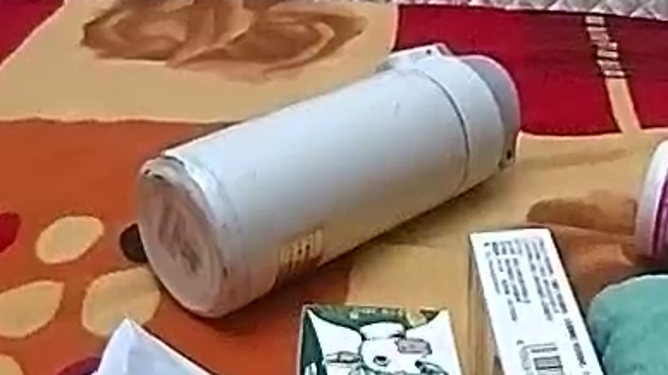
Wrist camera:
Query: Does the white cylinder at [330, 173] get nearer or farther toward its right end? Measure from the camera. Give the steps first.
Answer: Ends: right [515, 91]; left [146, 259]
Axis, left to right (right, down, forward): (0.74, -0.34, 0.58)
Result: Farther
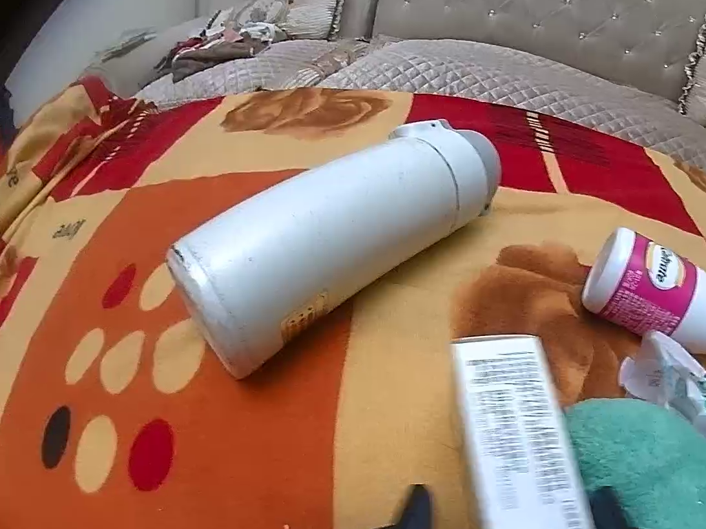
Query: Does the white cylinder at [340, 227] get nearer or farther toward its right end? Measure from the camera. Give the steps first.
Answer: Ends: right [497, 155]; left [197, 324]
Axis, left to right (right, down, forward): (0.76, -0.47, 0.45)
Result: Farther
